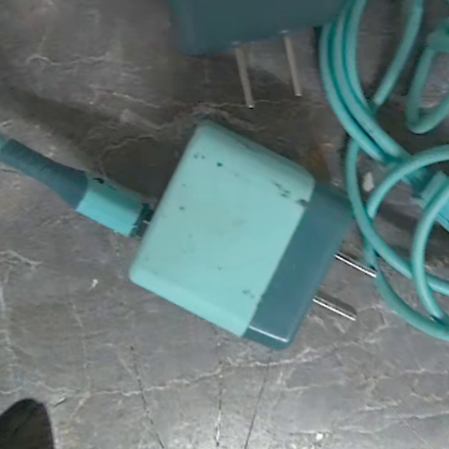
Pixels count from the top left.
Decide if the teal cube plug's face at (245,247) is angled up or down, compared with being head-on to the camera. Down
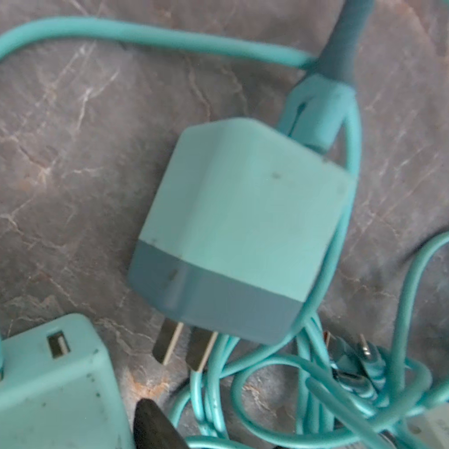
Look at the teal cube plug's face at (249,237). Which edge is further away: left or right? Right
